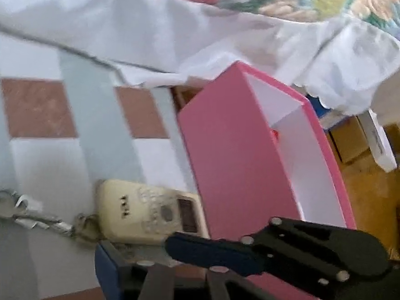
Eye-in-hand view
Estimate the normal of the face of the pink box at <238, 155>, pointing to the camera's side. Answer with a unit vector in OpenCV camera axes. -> (-0.67, -0.08, -0.74)
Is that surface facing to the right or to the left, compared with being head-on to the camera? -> left
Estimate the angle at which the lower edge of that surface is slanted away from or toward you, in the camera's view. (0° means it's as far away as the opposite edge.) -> 5° toward
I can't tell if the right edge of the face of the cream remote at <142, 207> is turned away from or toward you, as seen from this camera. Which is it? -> away
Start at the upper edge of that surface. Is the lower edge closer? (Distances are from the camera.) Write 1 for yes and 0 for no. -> 1
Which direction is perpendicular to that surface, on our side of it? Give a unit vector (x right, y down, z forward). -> (0.71, -0.45, -0.55)
